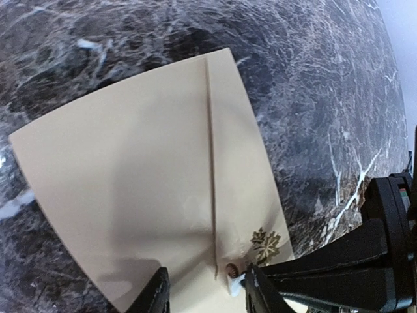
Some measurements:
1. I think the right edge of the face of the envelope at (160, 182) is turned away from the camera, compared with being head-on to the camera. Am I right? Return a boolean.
True
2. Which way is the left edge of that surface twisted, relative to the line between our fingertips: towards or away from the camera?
Towards
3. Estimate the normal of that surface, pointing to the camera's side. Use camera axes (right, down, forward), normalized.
(0.51, 0.01, -0.86)
